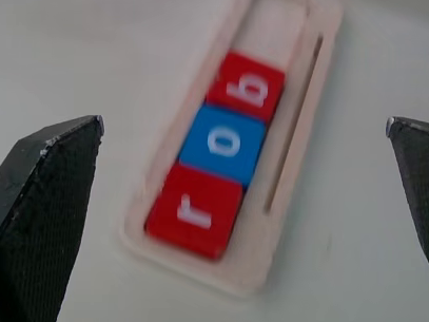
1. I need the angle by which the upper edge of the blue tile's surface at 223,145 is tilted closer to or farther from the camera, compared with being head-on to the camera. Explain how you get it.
Normal (right, down, forward): x=0.10, y=-0.43, z=-0.90
Result: 28° farther from the camera.
